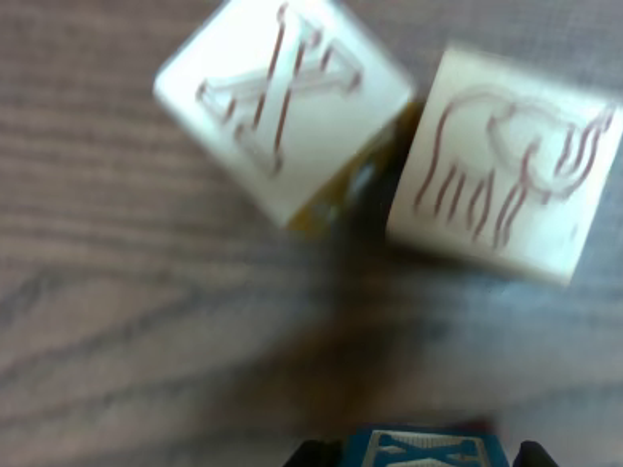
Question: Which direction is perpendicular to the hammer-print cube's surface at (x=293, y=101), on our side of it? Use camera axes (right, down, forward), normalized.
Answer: [-0.19, -0.06, -0.98]

